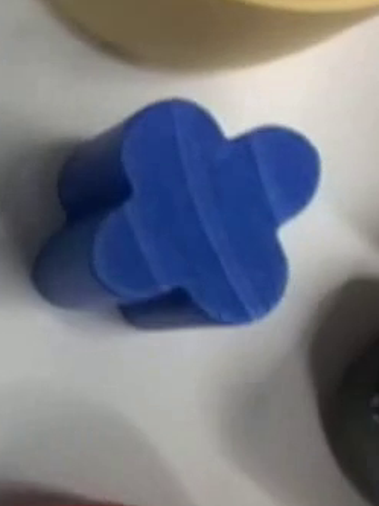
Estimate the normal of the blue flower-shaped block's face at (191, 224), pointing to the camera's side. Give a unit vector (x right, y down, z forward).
[0.34, -0.05, -0.94]

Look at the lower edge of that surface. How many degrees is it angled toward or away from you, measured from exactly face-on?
5 deg toward me

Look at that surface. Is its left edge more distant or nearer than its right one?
nearer

